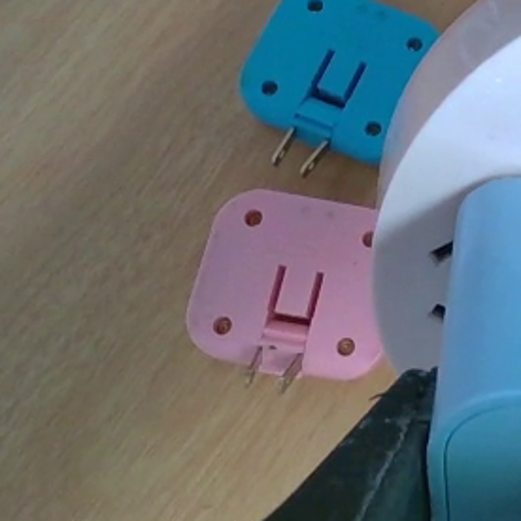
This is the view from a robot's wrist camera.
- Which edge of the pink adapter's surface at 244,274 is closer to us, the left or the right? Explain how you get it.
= Normal (right, down, forward): x=-0.25, y=-0.15, z=-0.96
Result: the right edge
